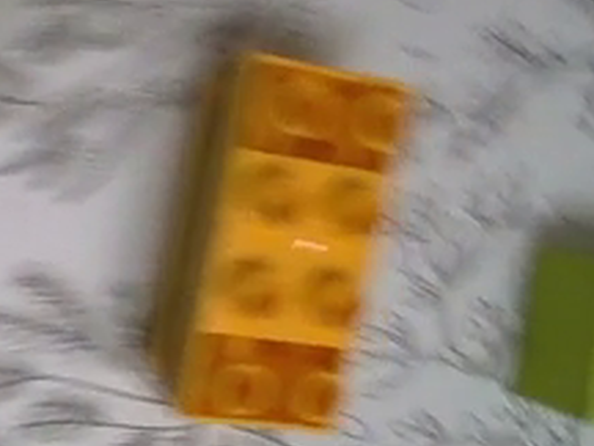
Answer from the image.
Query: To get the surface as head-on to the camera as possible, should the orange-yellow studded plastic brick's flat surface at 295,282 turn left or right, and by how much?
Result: Turn it left by 31 degrees
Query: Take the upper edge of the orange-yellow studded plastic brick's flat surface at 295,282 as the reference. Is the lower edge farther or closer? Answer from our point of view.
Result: Farther
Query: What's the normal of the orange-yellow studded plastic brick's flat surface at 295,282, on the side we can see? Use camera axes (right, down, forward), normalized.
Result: x=0.51, y=0.15, z=-0.85
